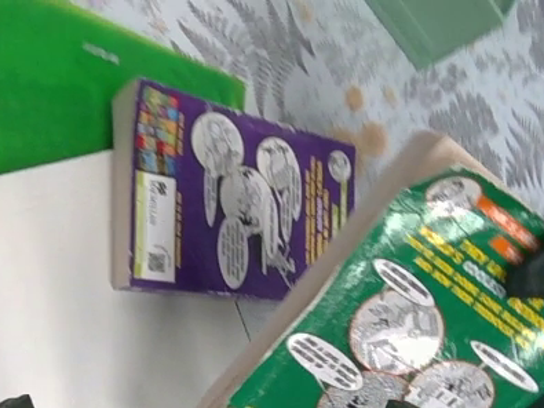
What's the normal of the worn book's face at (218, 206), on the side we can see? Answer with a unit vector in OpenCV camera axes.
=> [0.63, -0.22, -0.74]
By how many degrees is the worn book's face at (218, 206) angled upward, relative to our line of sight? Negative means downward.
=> 15
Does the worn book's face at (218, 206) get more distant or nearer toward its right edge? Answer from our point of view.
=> More distant
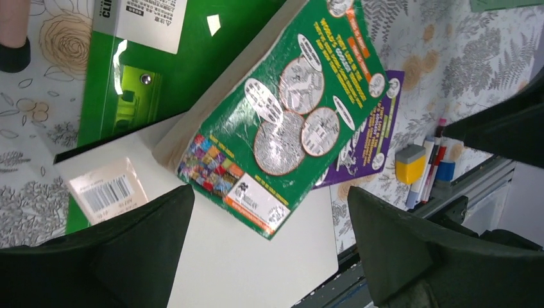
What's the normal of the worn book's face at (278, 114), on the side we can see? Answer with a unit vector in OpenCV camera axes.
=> [0.53, 0.29, -0.79]
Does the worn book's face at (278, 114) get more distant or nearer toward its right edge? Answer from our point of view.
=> More distant
